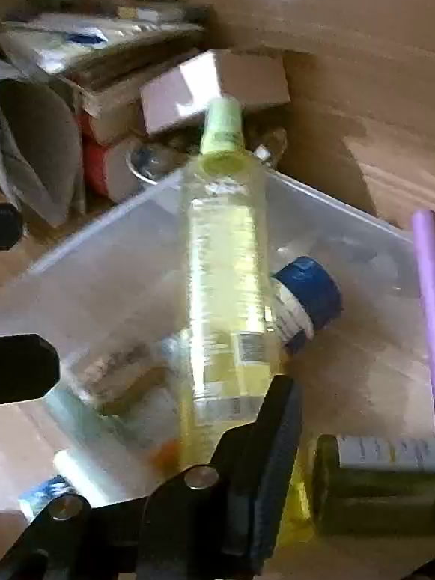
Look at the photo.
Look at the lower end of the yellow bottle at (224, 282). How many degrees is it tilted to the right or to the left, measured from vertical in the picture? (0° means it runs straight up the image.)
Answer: 0 deg.
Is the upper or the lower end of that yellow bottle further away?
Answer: Upper.
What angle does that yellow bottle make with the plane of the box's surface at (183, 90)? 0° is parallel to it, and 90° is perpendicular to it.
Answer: 39 deg.
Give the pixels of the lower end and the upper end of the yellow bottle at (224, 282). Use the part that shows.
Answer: (231, 466) and (233, 97)
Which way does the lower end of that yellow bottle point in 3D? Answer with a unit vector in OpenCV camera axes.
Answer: (-0.01, 0.91, -0.42)
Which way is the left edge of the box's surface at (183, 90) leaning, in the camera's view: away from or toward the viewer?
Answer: Away.
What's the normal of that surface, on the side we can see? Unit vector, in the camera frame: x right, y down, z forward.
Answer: (-0.66, 0.38, -0.66)
